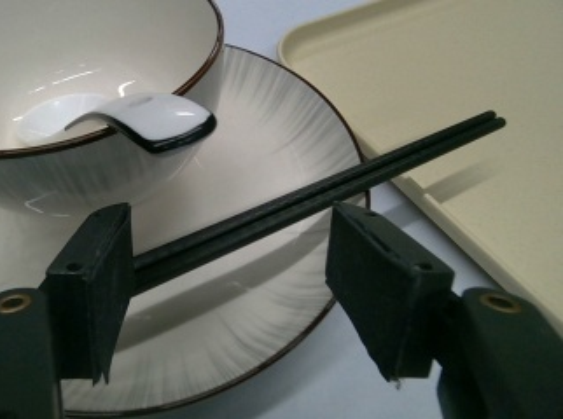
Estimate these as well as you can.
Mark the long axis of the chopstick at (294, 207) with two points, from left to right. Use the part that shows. (129, 279) and (501, 116)
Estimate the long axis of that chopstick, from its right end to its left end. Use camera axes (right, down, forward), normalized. x=-0.79, y=0.35, z=-0.50
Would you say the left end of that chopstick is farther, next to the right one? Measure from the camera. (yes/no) No
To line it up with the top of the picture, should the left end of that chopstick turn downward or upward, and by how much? Turn it upward by 24°
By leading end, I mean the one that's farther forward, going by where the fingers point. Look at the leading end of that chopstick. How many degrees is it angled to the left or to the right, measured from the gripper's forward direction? To the right by 66°
